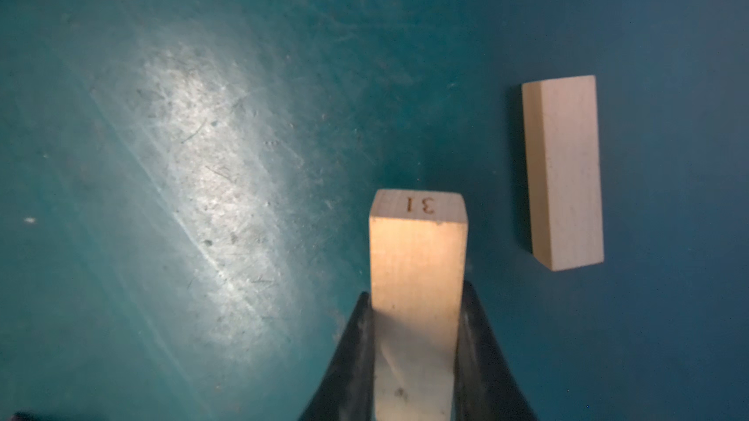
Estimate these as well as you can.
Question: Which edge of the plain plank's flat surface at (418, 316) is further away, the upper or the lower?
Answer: The lower edge

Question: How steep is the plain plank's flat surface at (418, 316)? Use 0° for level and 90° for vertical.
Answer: 18°

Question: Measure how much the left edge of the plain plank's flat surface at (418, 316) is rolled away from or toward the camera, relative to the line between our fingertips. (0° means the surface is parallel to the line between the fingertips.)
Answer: Away from the camera by 5°

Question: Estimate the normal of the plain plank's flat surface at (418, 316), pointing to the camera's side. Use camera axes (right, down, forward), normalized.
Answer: (-0.15, 0.49, -0.86)

